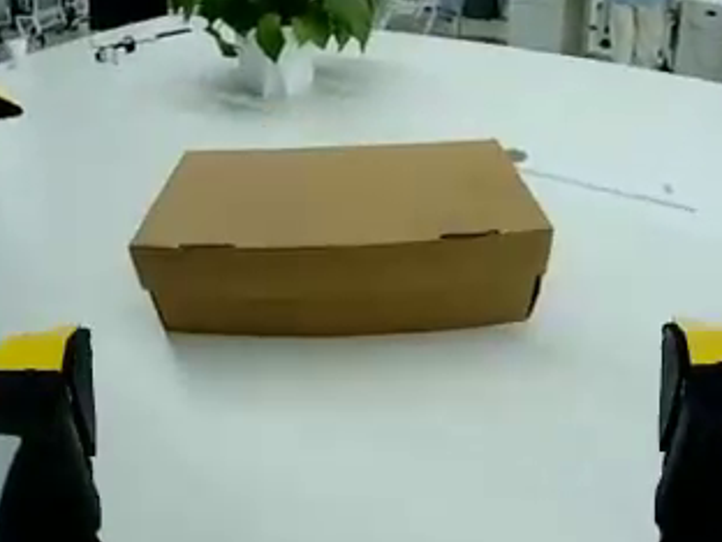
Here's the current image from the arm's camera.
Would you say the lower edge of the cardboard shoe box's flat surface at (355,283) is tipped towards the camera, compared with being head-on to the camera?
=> No
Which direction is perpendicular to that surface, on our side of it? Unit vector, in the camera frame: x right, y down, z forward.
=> (0.02, 0.67, -0.74)
